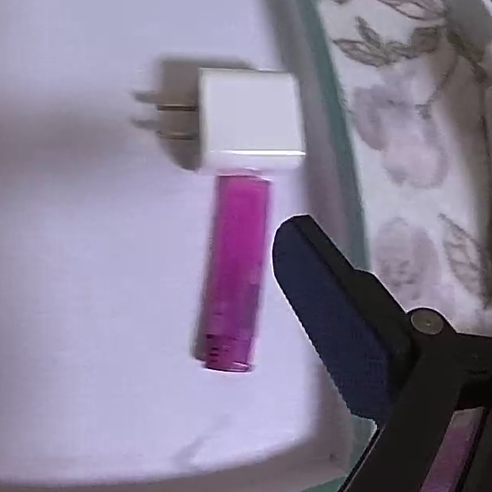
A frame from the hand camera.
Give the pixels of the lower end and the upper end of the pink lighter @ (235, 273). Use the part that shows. (223, 371) and (242, 174)
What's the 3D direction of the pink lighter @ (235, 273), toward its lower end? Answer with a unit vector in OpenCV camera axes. x=-0.05, y=0.99, z=-0.16
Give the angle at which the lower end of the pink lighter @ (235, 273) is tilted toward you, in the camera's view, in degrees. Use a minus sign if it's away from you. 6
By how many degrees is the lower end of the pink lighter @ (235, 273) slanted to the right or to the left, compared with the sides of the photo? To the left by 5°
